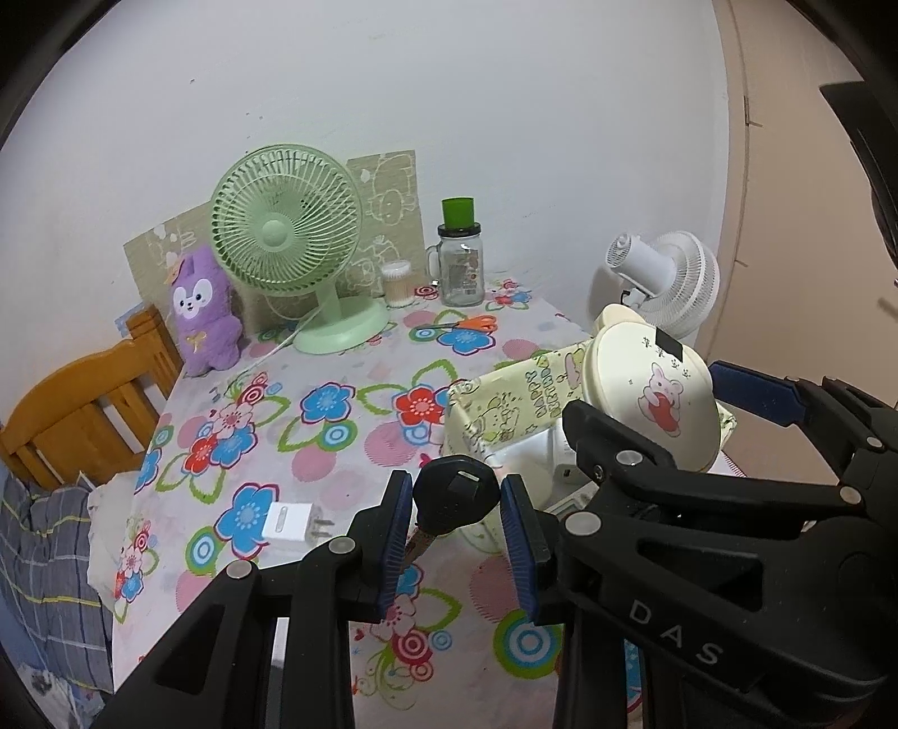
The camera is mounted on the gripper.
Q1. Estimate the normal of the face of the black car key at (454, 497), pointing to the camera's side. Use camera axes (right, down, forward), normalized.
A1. [-0.06, -0.12, -0.99]

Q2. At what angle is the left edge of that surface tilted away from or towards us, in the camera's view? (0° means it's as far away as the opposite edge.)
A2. 3° away from us

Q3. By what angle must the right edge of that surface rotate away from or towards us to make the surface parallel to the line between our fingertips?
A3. turn it 4° away from us

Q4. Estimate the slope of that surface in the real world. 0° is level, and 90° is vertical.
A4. 48°

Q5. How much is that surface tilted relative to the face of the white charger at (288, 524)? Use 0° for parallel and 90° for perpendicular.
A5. 47°

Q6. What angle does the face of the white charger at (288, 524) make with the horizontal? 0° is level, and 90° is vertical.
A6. 2°

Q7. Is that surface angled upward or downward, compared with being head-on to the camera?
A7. upward

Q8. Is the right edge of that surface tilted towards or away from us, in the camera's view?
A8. towards us

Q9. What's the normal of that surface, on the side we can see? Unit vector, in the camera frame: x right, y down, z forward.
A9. [-0.10, -0.80, -0.59]

